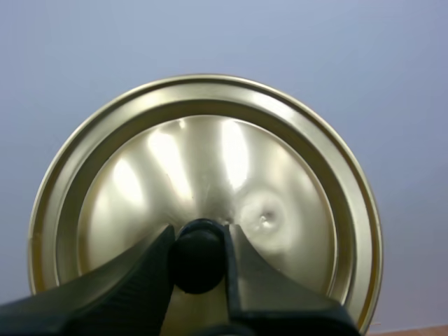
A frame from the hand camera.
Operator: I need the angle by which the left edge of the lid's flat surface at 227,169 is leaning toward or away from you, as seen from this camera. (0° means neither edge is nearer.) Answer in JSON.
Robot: {"direction": "away", "degrees": 1}
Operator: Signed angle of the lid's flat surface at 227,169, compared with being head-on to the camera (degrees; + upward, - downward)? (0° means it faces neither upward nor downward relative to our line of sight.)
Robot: 7
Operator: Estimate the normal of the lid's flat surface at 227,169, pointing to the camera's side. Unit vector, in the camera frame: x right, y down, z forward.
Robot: [-0.03, -0.13, -0.99]
